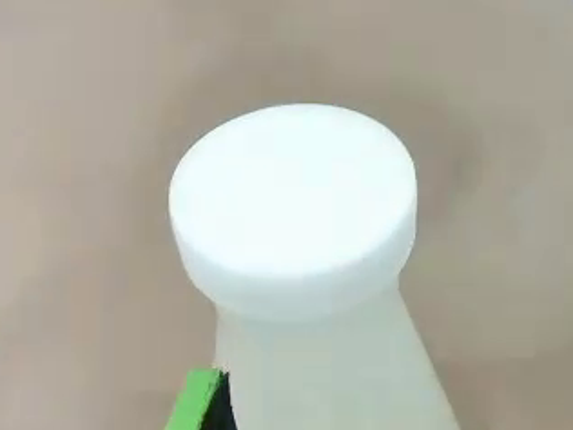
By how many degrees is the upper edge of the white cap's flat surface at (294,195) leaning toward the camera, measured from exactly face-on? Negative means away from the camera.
-42
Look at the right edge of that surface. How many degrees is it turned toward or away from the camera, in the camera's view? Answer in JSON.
{"direction": "toward", "degrees": 4}
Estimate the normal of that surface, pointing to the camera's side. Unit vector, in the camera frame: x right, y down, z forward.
x=-0.07, y=-0.65, z=-0.76
